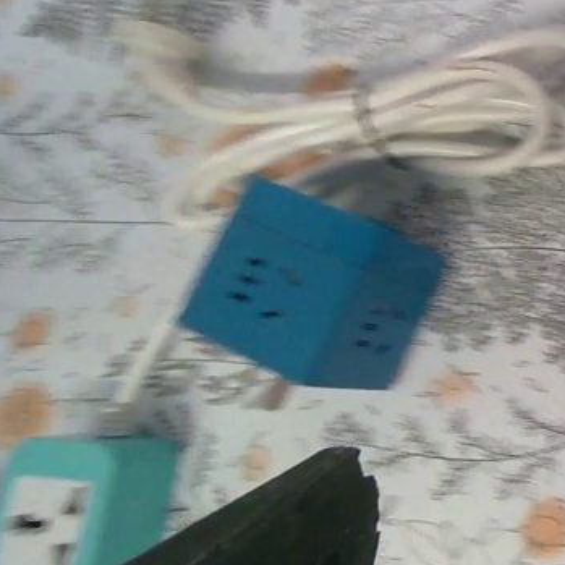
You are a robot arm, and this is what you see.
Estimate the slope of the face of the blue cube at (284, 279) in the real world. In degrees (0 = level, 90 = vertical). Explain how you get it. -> Normal (right, down, forward): x=-0.58, y=-0.18, z=-0.79
Up: x=-0.60, y=-0.18, z=-0.78
Result: 1 deg
